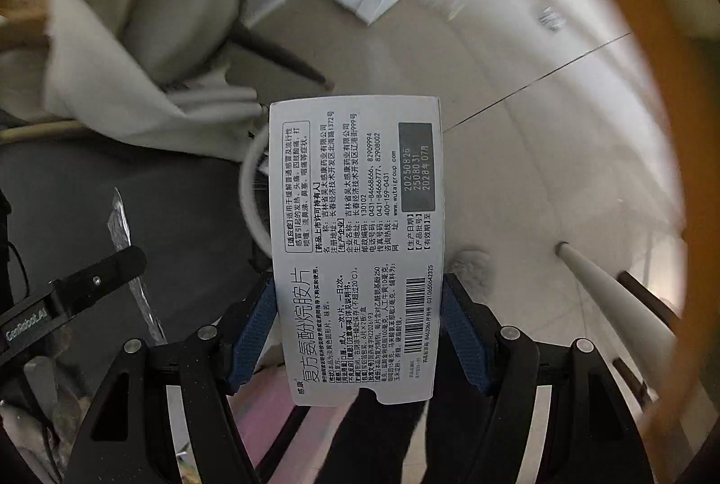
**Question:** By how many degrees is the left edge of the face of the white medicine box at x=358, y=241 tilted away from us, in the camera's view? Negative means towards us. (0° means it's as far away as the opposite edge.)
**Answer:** 1

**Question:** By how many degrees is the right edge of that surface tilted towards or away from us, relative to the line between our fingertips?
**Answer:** 1 deg towards

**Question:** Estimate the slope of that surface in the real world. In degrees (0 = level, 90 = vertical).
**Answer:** 16 deg

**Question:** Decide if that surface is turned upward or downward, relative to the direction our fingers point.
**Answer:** Up

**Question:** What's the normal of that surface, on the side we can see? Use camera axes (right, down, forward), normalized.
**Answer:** (-0.01, 0.14, -0.99)

